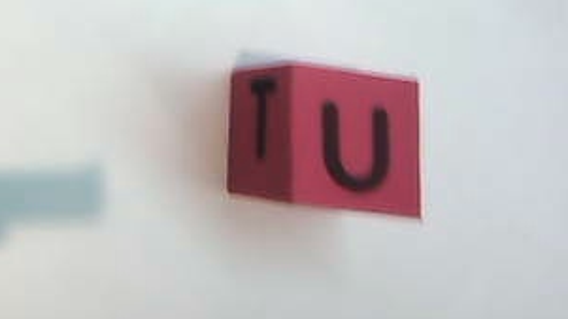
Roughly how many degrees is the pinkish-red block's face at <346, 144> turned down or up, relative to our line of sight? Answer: 1° up
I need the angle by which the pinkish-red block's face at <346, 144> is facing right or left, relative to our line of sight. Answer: 32° right
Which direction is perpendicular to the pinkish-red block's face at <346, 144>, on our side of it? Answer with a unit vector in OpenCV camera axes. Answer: (0.48, 0.00, -0.88)
